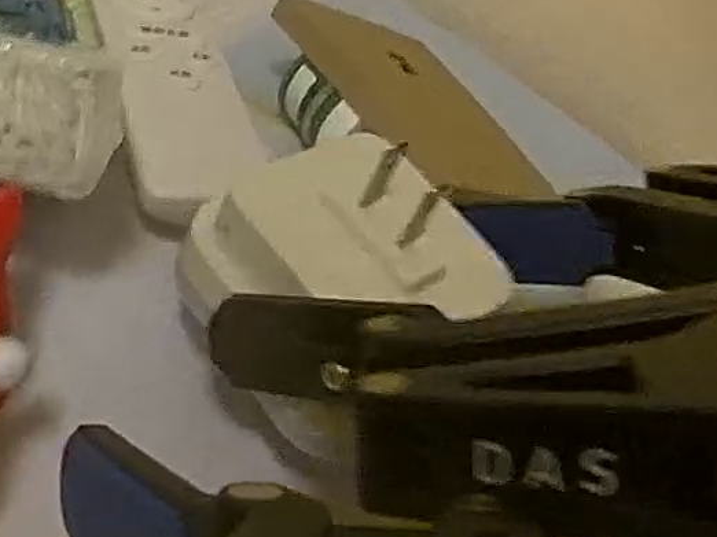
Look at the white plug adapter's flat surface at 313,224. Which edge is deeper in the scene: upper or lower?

upper

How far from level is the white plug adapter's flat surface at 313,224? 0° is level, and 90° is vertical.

8°

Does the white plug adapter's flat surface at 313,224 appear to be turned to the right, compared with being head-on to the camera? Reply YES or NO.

YES

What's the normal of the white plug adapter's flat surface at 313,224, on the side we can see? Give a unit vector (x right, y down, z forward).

x=0.31, y=-0.62, z=-0.72

